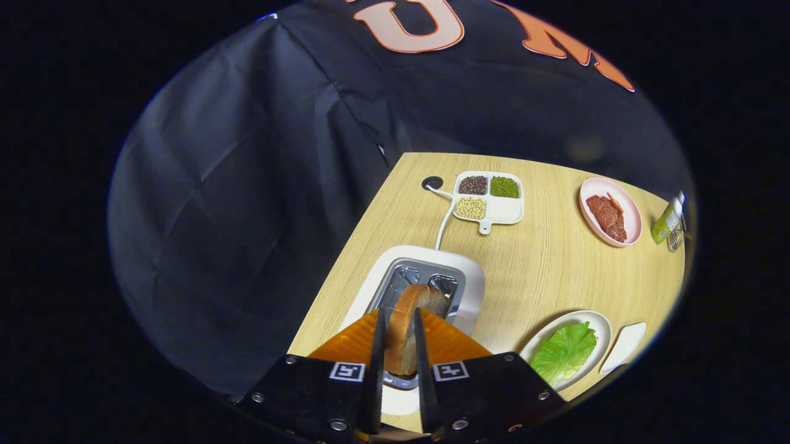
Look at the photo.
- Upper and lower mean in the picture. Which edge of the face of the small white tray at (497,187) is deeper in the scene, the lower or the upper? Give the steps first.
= Normal (right, down, forward): x=-0.36, y=-0.54, z=-0.76
Result: Upper.
